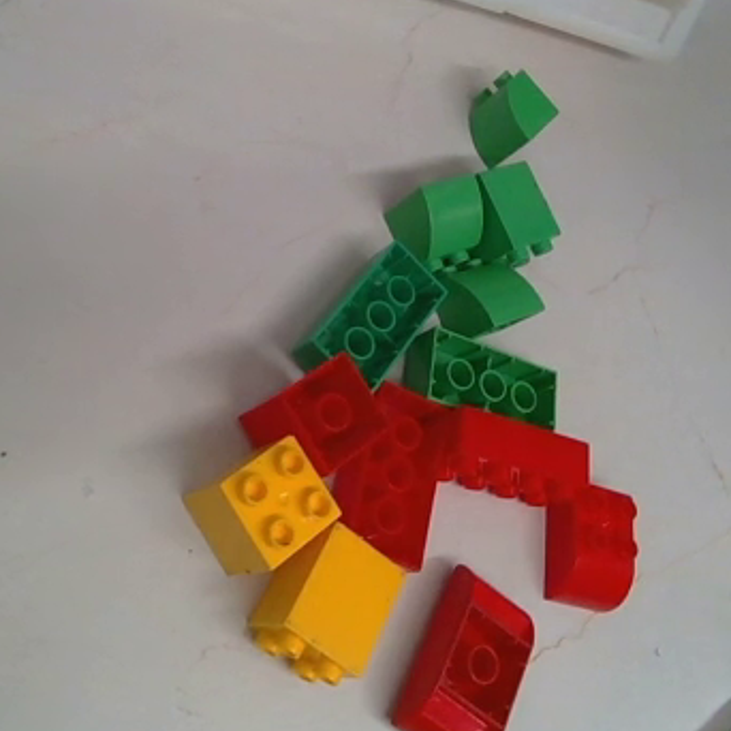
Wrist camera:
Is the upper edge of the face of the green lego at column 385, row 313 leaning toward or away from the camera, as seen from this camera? Away
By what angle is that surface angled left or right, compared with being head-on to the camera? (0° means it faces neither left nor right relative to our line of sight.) Right by 32°
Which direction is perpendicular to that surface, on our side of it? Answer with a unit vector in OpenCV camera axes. (0.49, -0.26, -0.83)
